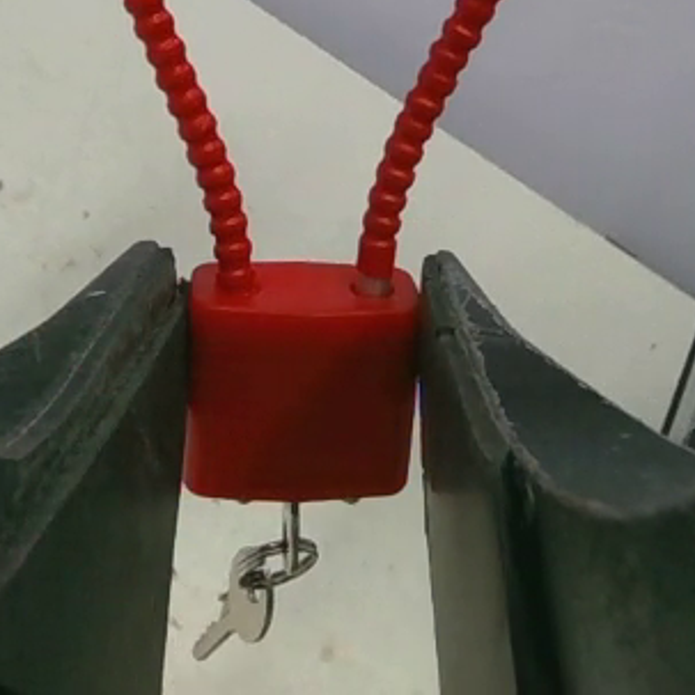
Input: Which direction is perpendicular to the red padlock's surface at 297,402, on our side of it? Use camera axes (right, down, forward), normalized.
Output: (0.18, 0.46, -0.87)
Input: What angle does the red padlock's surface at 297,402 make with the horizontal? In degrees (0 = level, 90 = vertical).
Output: 69°.
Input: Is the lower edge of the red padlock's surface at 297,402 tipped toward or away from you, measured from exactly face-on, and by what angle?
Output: Away from me by 31°.
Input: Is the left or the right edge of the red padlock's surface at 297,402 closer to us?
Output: The left edge.
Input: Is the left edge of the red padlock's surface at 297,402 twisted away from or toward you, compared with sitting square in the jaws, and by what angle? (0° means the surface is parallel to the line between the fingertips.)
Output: Toward me by 11°.
